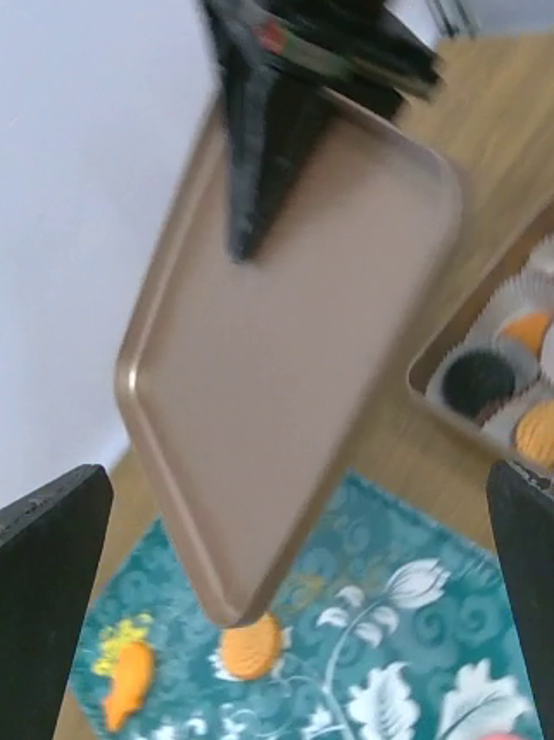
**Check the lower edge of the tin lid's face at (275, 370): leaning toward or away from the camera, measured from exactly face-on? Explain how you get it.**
Normal (right, down, forward): (-0.82, -0.19, -0.53)
Result: Toward

